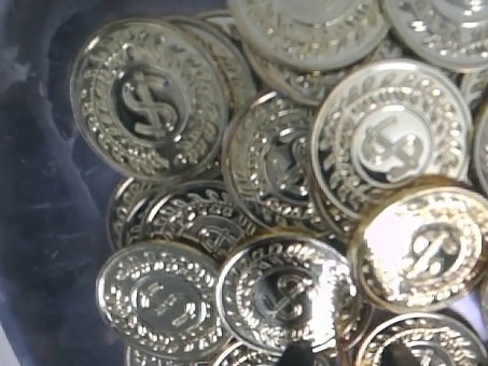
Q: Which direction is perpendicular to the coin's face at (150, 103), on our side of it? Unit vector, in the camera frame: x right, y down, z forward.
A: (-0.26, 0.20, -0.95)
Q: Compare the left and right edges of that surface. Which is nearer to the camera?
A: Right.
